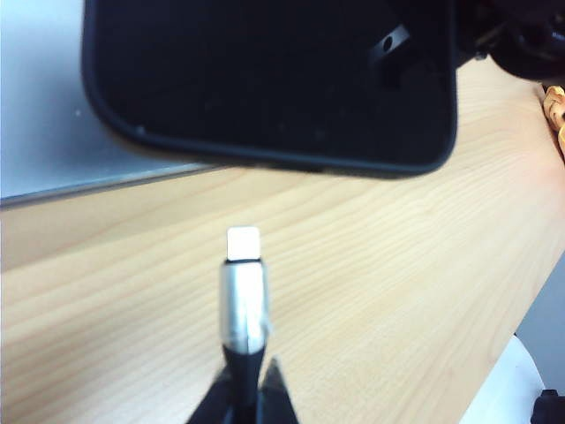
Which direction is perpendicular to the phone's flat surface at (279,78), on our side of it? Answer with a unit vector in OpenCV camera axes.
x=0.35, y=-0.12, z=-0.93
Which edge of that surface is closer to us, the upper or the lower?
the lower edge
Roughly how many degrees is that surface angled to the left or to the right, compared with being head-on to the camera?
22° to the right
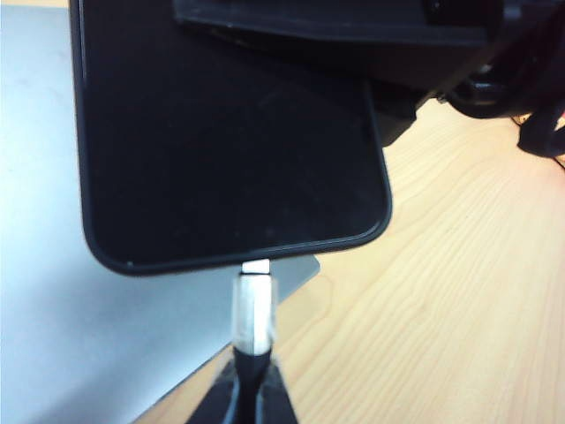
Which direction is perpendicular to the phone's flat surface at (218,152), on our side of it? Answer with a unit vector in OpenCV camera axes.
x=0.17, y=-0.22, z=-0.96
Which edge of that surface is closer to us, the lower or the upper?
the lower edge
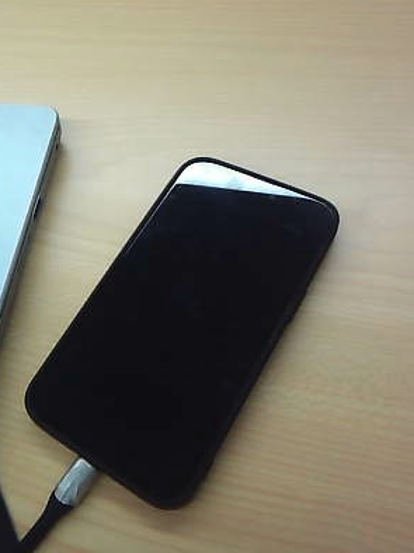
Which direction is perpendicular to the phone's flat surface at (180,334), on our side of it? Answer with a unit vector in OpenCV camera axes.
x=0.02, y=-0.50, z=-0.87
